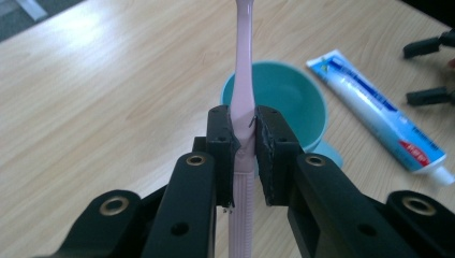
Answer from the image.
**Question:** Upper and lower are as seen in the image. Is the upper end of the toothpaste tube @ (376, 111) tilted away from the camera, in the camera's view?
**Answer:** Yep.

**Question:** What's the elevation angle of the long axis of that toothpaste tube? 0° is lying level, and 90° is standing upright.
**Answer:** 5 deg.

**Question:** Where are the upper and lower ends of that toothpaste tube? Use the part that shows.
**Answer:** (318, 51) and (448, 184)

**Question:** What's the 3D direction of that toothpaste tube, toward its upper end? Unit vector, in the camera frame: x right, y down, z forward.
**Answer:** (-0.47, -0.78, 0.42)

